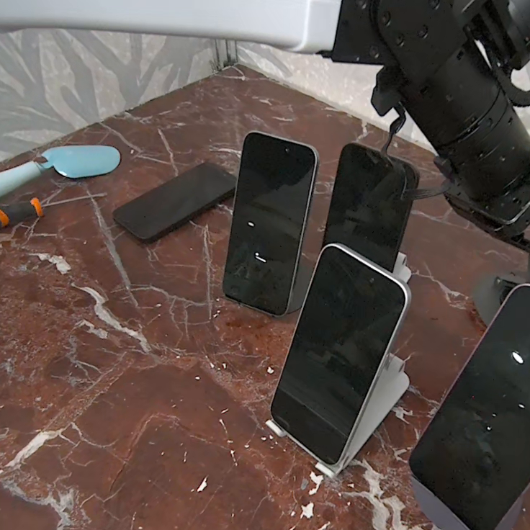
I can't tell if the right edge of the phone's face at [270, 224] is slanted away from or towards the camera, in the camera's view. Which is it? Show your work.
Normal (right, down, forward): [-0.44, 0.17, -0.88]
Result: towards the camera

